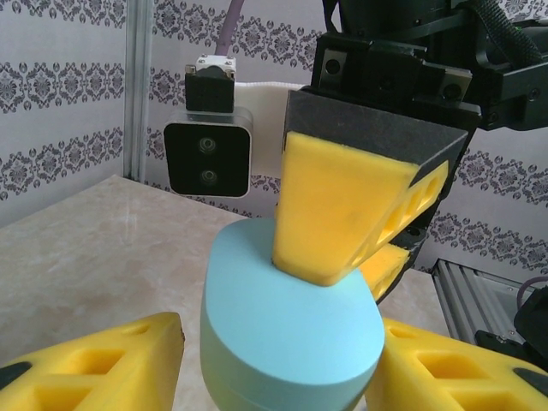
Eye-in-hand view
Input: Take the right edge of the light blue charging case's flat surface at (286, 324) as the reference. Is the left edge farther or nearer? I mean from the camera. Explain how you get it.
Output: Normal (right, down, forward): [0.18, -0.86, -0.48]
Result: Nearer.
